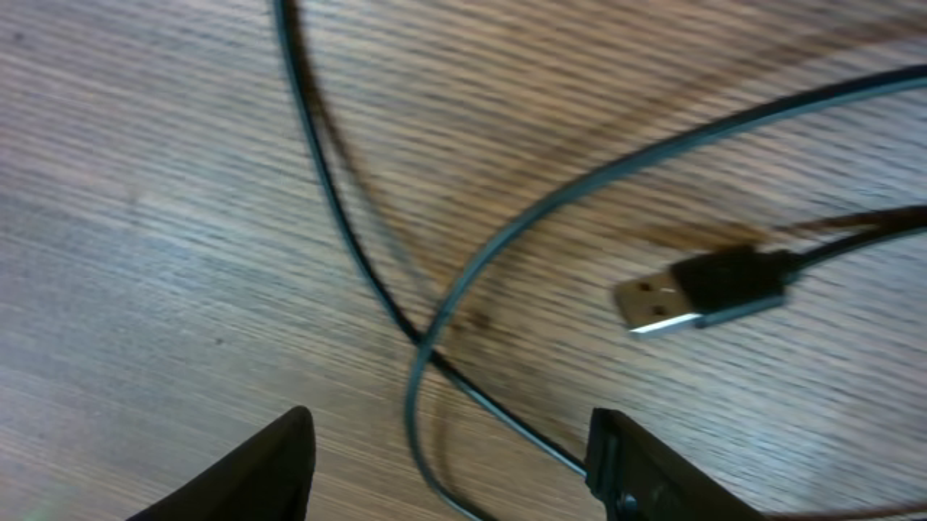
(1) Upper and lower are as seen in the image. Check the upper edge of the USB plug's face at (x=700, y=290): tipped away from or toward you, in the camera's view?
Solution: Away from me
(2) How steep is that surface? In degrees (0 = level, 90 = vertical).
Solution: 69°
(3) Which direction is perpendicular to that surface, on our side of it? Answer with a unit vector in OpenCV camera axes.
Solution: [-0.33, -0.63, -0.70]
